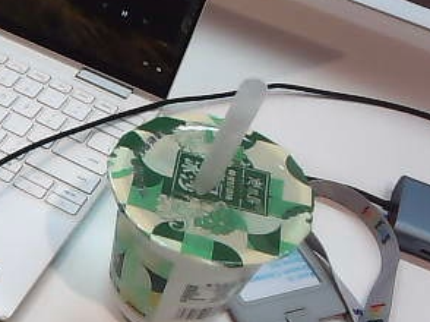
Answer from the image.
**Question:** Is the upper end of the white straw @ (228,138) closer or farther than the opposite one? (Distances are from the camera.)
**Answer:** closer

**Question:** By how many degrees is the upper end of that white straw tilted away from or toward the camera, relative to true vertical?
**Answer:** toward by 8°

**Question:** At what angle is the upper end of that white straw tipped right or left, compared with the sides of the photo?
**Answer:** right by 28°

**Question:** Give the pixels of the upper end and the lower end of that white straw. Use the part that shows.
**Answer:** (259,80) and (199,194)

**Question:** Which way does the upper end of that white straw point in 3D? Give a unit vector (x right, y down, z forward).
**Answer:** x=0.29, y=-0.57, z=-0.77

